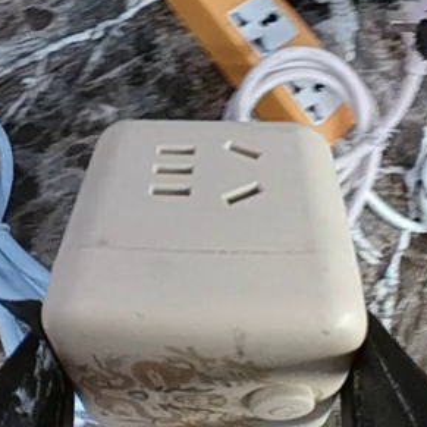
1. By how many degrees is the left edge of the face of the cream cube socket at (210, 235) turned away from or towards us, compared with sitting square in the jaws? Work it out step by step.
Normal (right, down, forward): [0.00, -0.69, -0.72]
Line between the fingertips: [1.00, -0.02, 0.01]
Result: 1° towards.
